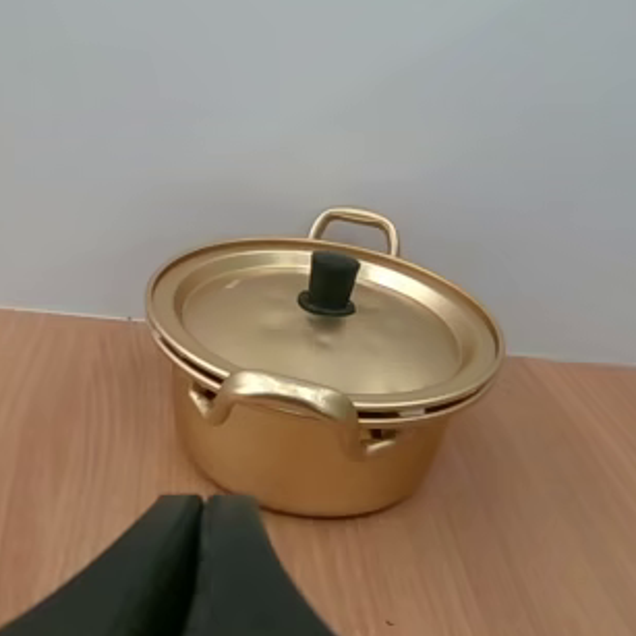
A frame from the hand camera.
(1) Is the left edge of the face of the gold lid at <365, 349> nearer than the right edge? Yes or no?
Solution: Yes.
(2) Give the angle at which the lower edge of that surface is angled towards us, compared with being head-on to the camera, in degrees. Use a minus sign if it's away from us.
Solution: 63
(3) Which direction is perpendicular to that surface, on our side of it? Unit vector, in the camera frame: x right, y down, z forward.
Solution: (0.17, -0.89, -0.42)
